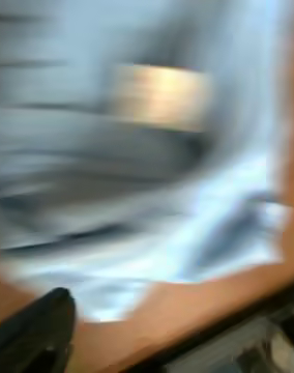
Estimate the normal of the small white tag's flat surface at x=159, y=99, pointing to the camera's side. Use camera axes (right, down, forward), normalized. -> x=0.23, y=0.51, z=-0.83
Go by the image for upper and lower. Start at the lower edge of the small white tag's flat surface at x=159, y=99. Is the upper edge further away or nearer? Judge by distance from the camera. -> Nearer.
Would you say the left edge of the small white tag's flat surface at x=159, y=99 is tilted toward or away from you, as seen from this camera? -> Toward me.
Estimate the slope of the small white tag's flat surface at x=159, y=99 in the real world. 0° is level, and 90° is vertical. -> 5 degrees.
